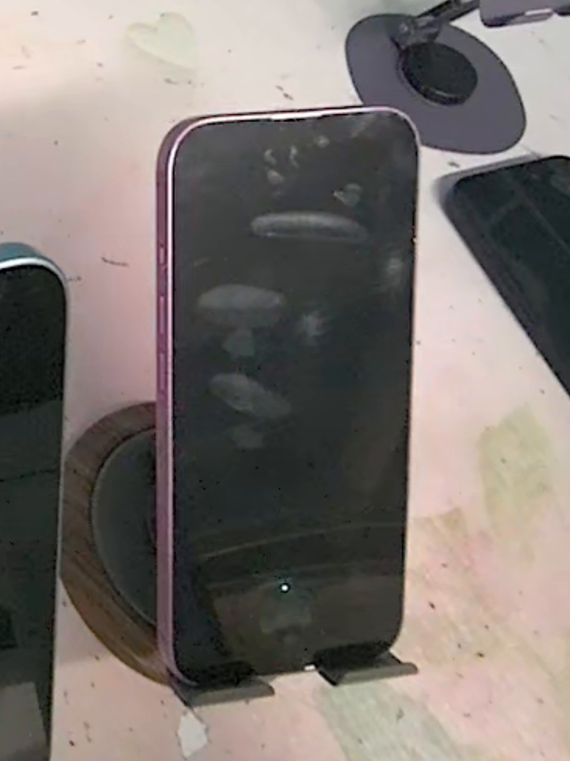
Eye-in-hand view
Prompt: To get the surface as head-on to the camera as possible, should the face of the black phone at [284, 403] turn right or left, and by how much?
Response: turn it 30° left

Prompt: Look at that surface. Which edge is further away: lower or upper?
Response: lower

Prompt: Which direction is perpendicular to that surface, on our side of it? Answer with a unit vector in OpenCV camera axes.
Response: x=0.48, y=0.27, z=-0.83

